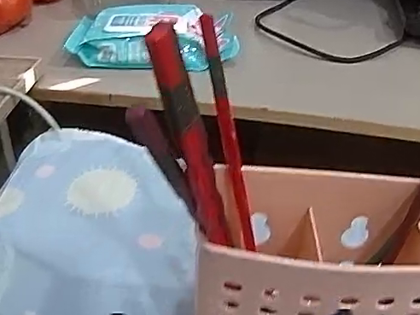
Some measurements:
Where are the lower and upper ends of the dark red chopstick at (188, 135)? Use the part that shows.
(221, 247) and (156, 23)

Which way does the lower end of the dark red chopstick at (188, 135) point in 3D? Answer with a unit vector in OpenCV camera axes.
(0.20, 0.75, 0.63)

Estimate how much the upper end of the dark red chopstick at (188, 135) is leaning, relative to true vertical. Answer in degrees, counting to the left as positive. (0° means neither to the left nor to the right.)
15

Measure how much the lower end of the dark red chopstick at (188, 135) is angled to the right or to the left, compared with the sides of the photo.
16° to the right

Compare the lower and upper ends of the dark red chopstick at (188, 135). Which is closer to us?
the upper end

